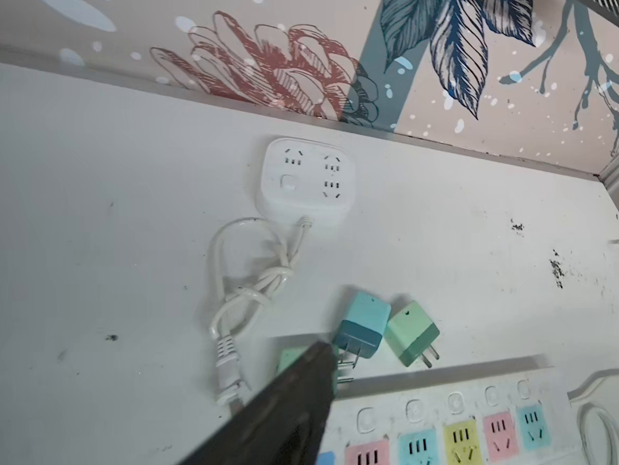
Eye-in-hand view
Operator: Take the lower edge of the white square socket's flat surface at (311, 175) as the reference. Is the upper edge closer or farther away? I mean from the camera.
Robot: Farther away.
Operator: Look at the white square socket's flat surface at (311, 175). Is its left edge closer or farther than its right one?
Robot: Closer.
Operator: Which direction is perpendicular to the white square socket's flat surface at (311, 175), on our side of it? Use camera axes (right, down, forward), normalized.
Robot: (0.19, -0.53, -0.83)
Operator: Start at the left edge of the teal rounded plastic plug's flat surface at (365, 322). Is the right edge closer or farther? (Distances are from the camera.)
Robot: Farther.
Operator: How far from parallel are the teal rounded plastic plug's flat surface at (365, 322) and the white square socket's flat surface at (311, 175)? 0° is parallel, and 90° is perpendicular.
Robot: 2°.
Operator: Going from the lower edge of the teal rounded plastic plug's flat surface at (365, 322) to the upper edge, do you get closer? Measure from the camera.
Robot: No.
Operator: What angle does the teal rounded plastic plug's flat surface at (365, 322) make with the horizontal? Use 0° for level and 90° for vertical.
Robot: 2°.
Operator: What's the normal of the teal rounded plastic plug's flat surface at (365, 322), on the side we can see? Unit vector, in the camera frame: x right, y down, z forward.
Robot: (0.22, -0.55, -0.81)
